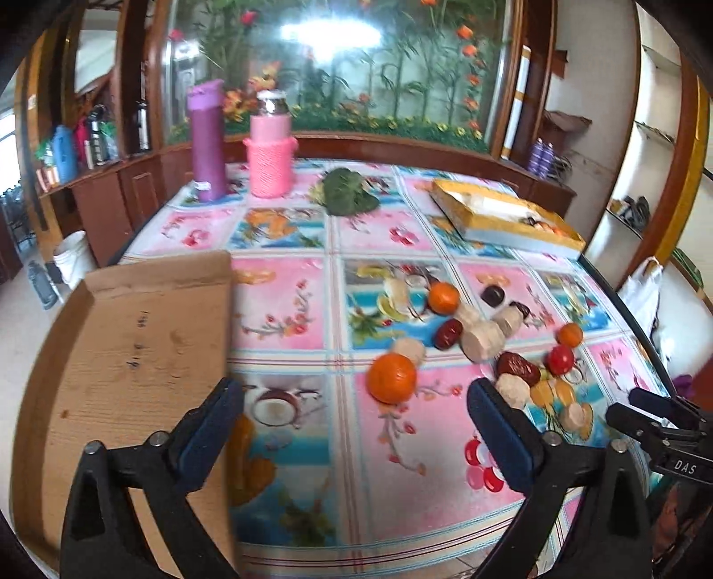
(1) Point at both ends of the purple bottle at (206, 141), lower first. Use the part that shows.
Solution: (212, 201) and (206, 81)
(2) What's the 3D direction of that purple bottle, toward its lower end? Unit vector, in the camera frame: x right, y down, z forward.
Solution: (-0.12, 0.75, 0.65)
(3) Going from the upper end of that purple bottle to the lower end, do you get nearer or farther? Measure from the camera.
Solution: farther
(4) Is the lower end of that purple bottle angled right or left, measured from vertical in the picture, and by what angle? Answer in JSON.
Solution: {"direction": "right", "degrees": 3}
